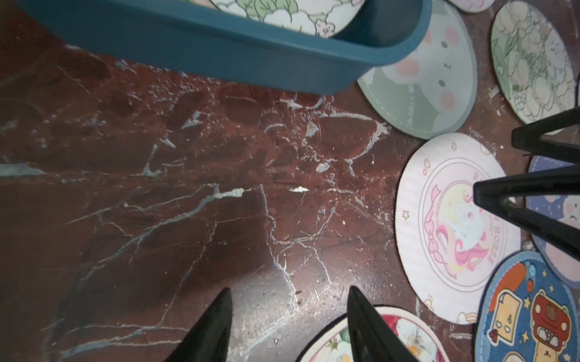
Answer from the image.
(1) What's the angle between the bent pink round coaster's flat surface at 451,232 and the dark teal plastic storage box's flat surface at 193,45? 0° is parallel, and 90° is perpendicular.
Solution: 78°
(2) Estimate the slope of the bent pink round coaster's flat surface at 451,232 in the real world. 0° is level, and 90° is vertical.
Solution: 1°
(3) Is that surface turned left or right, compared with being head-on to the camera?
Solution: right
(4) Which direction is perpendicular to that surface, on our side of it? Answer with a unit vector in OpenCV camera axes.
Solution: (0.30, -0.10, -0.95)
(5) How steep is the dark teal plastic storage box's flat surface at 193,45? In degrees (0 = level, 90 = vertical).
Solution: 78°
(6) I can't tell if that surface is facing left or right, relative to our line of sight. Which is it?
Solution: left
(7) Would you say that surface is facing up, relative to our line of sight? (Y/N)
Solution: N
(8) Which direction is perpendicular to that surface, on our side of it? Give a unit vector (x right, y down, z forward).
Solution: (-0.10, 0.99, 0.08)
